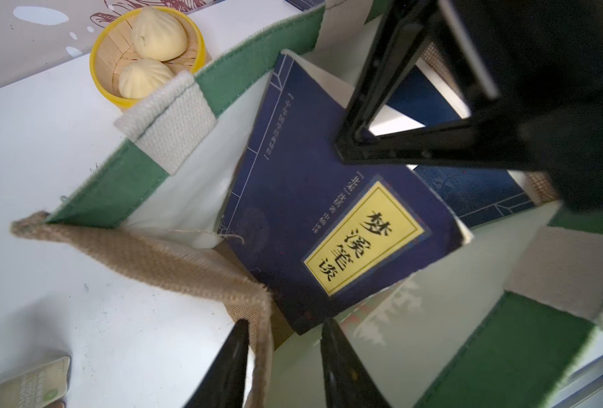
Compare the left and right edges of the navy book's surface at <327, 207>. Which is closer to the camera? Right.
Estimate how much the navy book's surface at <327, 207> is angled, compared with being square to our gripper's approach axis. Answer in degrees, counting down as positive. 0
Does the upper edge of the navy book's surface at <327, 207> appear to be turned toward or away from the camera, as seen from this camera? Toward.
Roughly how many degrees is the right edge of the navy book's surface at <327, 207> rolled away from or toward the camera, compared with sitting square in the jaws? 40 deg toward.
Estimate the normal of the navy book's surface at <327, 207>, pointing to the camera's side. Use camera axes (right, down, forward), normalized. x=-0.59, y=0.37, z=-0.72
